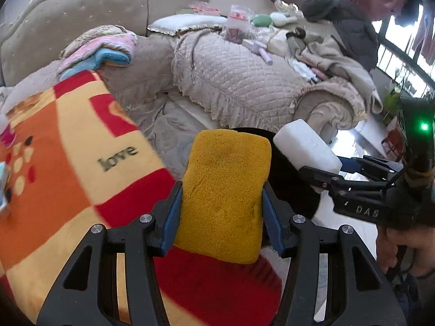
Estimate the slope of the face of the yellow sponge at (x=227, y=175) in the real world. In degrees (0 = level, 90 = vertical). 16°
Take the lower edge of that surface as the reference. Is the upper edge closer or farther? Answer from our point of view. farther
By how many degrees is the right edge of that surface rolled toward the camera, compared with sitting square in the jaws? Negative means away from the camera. -1
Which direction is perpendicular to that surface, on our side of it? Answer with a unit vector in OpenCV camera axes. (0.01, -0.45, -0.89)
